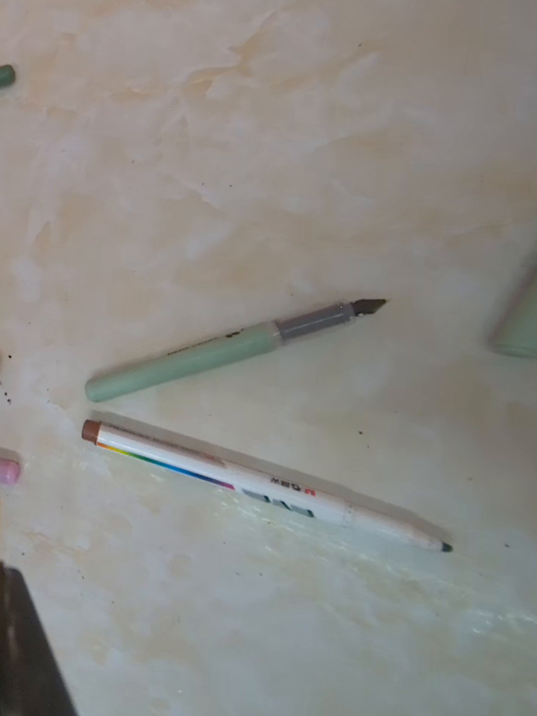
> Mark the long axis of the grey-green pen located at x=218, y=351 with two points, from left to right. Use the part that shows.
x=85, y=392 and x=384, y=299
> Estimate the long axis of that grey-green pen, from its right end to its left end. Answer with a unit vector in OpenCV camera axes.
[-0.93, 0.32, -0.15]
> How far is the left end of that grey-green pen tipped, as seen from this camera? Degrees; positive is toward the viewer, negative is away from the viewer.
5
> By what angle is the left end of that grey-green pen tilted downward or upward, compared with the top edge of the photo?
17 degrees down
